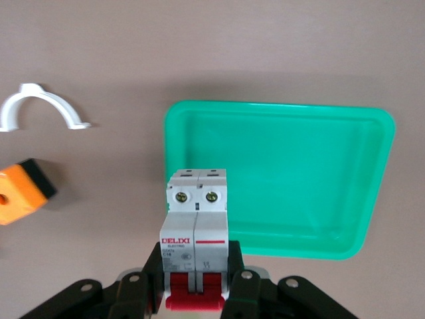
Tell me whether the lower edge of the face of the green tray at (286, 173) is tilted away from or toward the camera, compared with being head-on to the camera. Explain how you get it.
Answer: Normal (right, down, forward): [-0.09, 0.35, -0.93]
Result: away
